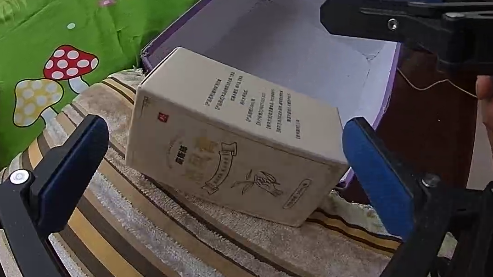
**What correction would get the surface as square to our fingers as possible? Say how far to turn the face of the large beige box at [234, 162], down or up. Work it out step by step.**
Normal (right, down, forward): (-0.11, 0.59, -0.80)
Fingers: (-0.08, -0.59, 0.80)
Result: turn it up by 1 degree

